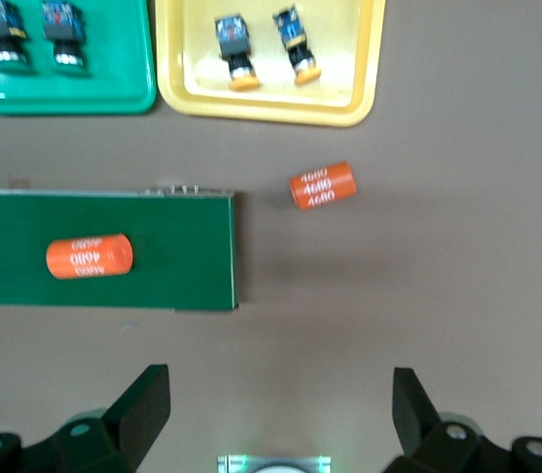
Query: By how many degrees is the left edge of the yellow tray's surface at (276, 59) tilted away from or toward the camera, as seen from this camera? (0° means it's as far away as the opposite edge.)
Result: 4° away from the camera
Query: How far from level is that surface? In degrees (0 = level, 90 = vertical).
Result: 0°
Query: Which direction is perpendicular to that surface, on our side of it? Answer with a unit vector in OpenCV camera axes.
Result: [-0.09, 0.27, -0.96]
